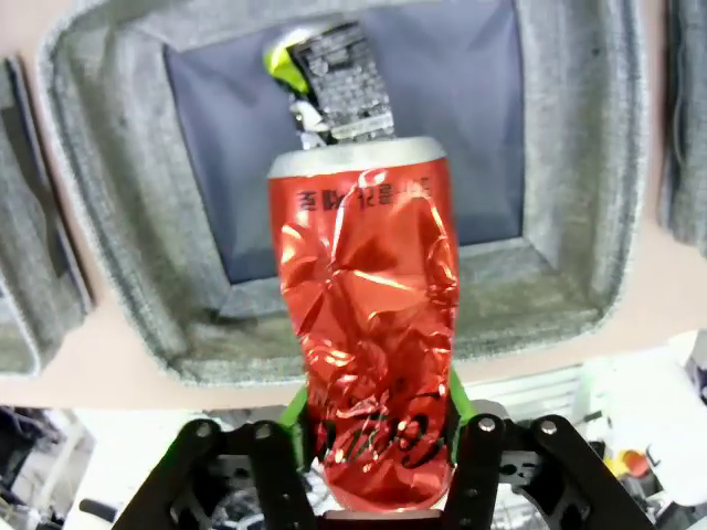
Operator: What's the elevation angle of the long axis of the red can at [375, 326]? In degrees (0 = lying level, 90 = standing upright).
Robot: 14°
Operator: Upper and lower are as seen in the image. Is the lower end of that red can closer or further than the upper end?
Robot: further
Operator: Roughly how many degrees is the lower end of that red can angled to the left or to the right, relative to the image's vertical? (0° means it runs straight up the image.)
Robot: right by 3°
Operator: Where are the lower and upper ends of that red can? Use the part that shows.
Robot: [384, 511] and [363, 141]
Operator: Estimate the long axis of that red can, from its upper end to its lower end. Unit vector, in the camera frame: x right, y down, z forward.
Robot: (0.07, 0.96, 0.28)
